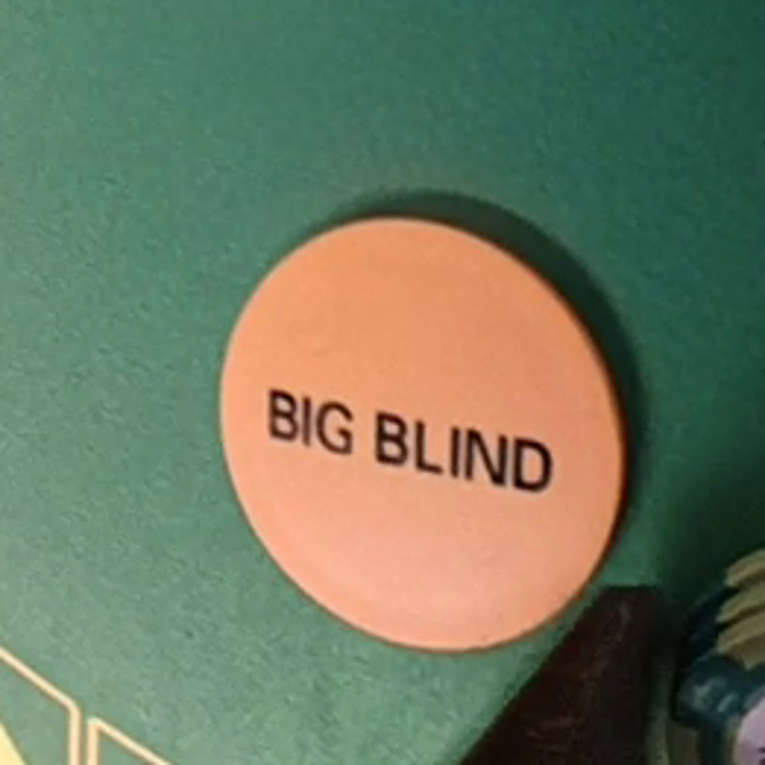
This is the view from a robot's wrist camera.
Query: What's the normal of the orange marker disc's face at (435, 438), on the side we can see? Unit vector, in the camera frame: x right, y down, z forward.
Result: (-0.41, 0.16, -0.90)
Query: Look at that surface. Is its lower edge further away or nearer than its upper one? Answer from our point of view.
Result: Further away
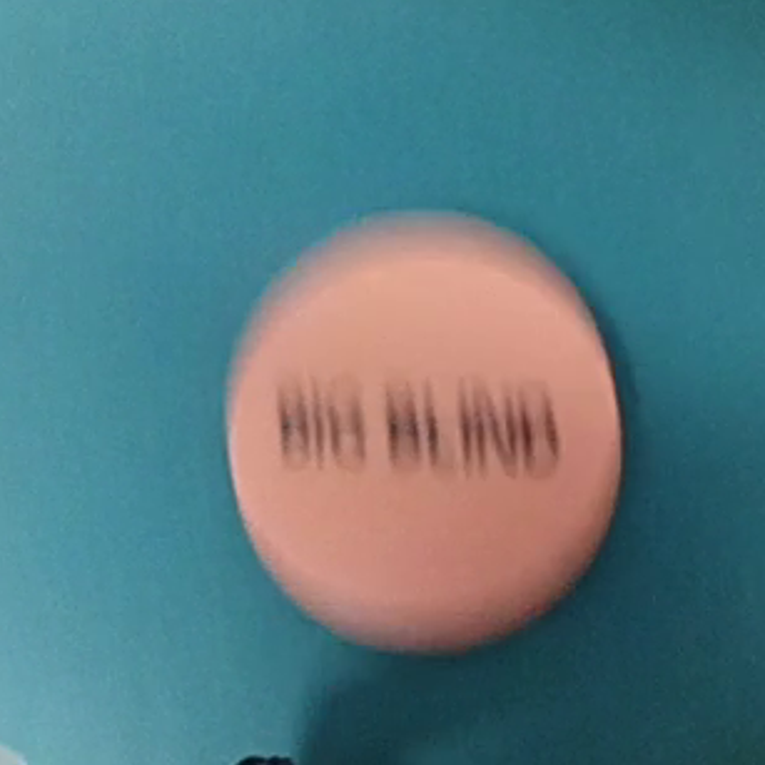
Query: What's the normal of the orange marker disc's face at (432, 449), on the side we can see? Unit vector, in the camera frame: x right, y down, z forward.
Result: (-0.22, -0.17, -0.96)
